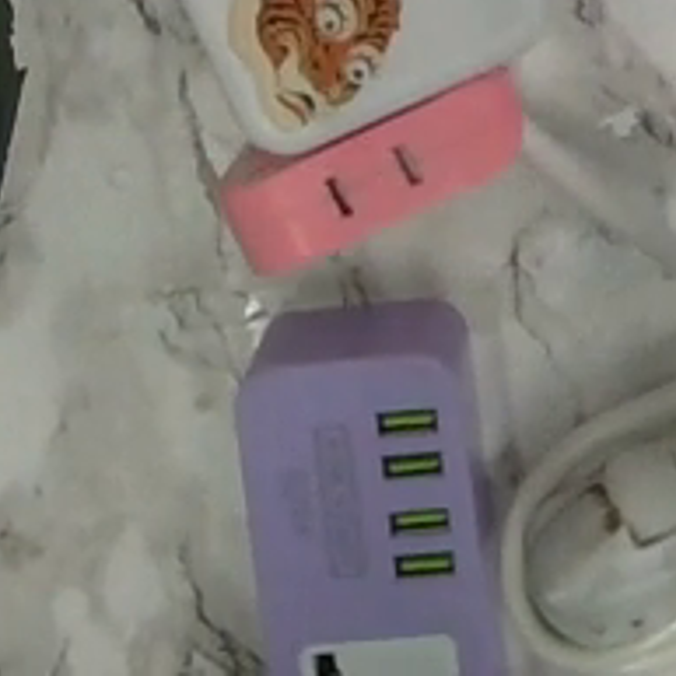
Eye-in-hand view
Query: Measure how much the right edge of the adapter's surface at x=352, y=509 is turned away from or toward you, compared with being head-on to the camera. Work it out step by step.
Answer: Normal (right, down, forward): x=-0.14, y=0.36, z=-0.92
Result: 8° toward me
